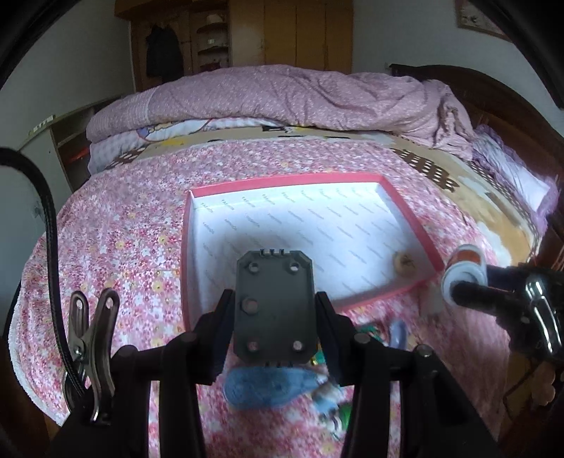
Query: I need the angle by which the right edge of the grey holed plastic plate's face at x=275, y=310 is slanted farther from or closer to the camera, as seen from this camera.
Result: farther by 2°
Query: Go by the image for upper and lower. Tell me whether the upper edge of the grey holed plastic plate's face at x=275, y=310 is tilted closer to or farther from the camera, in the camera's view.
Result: farther
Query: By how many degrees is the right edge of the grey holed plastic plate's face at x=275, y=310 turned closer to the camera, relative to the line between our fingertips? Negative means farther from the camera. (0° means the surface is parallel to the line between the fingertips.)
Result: 0
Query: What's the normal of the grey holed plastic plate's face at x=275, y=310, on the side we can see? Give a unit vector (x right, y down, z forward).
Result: x=0.06, y=-0.56, z=-0.83
